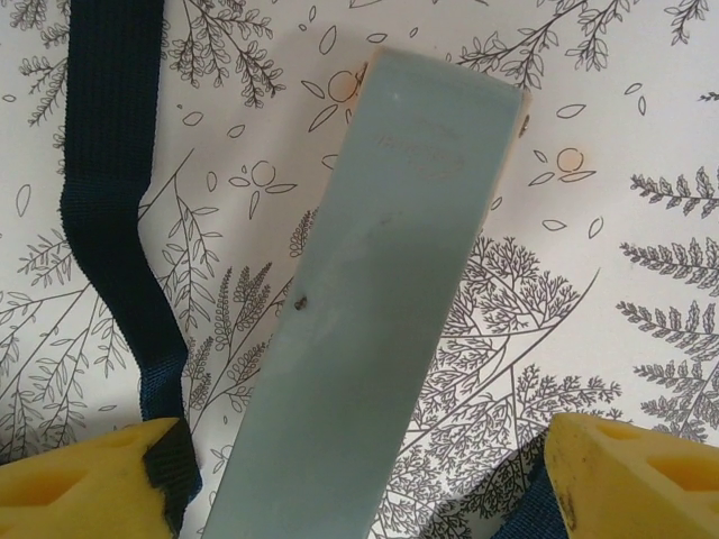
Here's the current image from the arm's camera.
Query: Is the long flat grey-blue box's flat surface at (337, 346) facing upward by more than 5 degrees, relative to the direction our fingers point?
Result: yep
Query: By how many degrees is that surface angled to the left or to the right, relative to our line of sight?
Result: 9 degrees to the left
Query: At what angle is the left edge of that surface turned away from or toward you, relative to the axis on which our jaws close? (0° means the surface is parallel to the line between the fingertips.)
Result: 5 degrees away from me
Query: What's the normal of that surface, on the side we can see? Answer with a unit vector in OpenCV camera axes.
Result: [-0.10, 0.06, -0.99]
